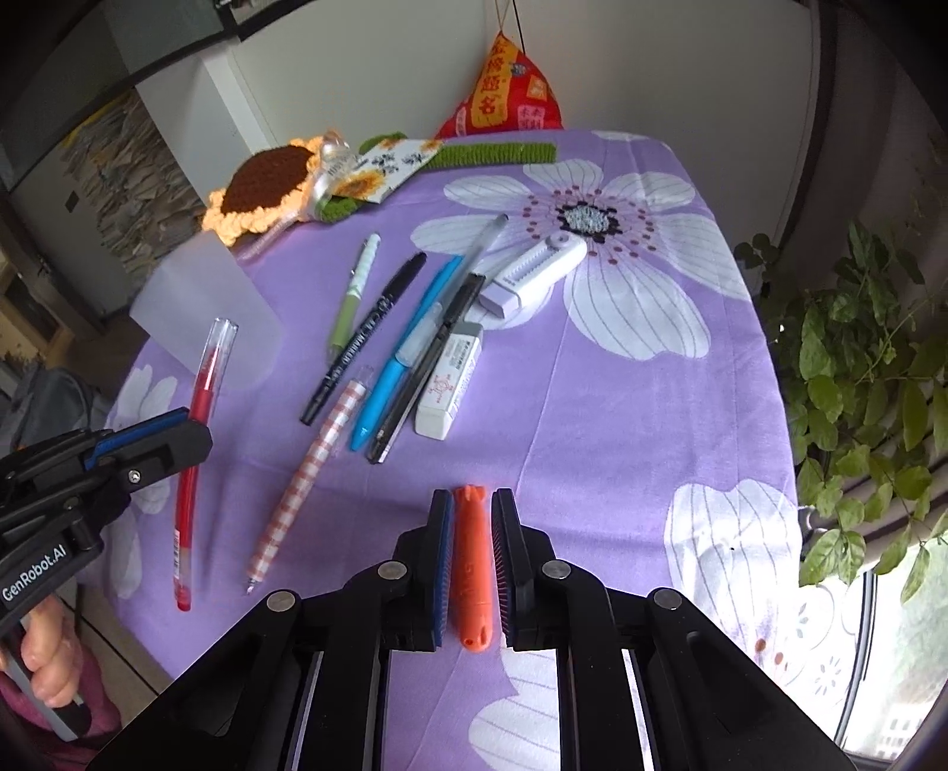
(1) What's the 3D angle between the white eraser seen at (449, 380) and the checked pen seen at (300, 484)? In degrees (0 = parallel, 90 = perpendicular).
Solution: 7 deg
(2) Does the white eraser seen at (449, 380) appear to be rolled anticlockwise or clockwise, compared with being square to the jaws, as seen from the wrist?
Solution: clockwise
